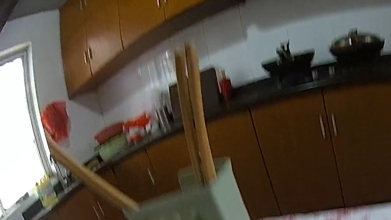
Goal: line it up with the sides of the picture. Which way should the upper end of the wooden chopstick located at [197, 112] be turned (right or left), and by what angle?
Turn it right by 8°
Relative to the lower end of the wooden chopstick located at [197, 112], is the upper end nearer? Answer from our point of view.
Yes
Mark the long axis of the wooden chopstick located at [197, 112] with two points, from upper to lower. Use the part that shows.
[191, 42] and [211, 182]
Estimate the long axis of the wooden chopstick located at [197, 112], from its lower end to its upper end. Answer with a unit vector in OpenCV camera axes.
(-0.18, -0.87, -0.46)
